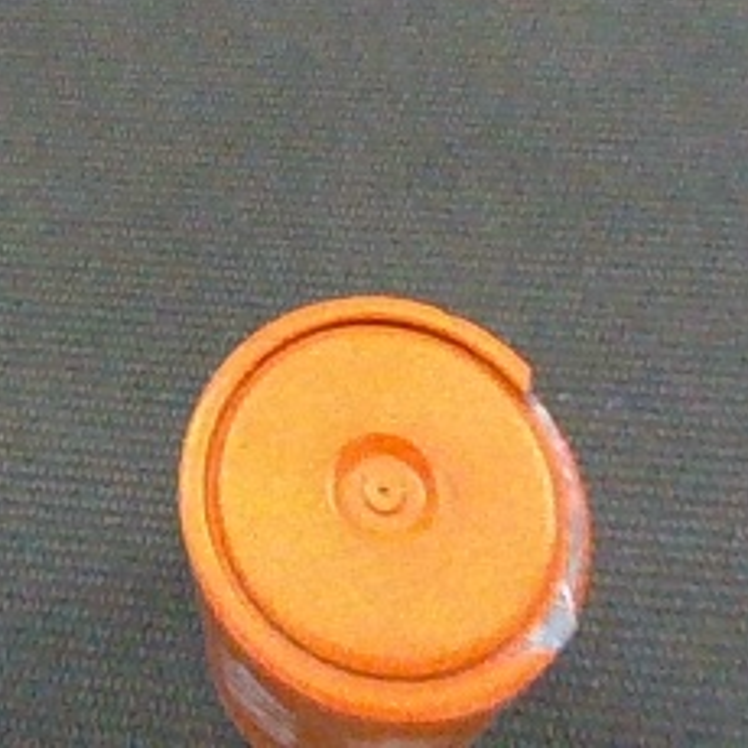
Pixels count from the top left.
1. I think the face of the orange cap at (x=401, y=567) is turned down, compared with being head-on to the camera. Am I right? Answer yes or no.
No.
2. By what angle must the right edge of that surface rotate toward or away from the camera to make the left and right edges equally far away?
Turn it toward the camera by 6°.
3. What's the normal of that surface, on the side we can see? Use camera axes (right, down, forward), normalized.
(0.08, -0.38, -0.92)
